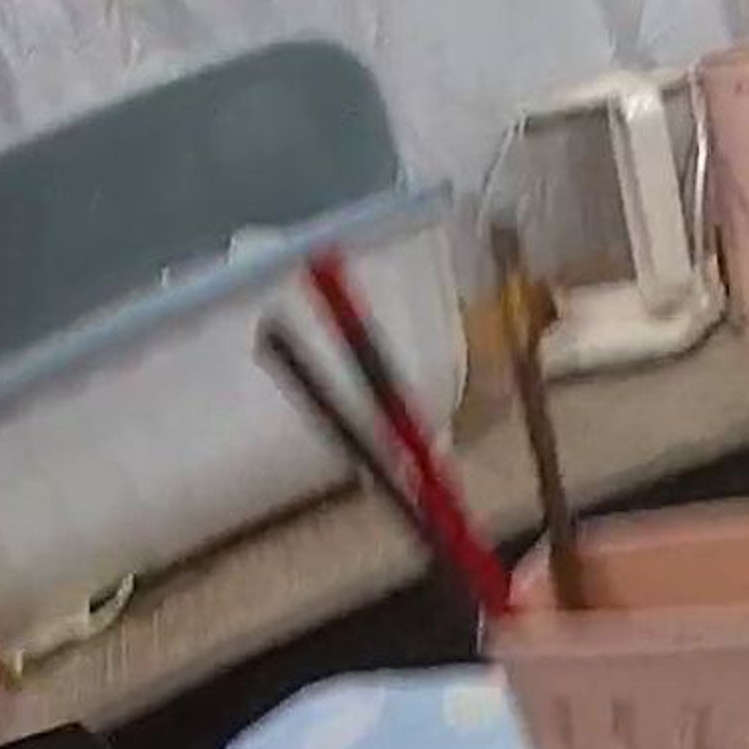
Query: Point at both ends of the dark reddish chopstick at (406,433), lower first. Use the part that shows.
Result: (501,615) and (318,249)
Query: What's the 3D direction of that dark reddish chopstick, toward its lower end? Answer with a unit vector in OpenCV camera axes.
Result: x=0.46, y=0.88, z=0.12
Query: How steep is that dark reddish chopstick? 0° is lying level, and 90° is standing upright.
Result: 82 degrees.
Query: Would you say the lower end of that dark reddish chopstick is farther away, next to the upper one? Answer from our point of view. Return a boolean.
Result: True
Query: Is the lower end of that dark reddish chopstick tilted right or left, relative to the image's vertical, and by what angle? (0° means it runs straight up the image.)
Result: 27 degrees right.
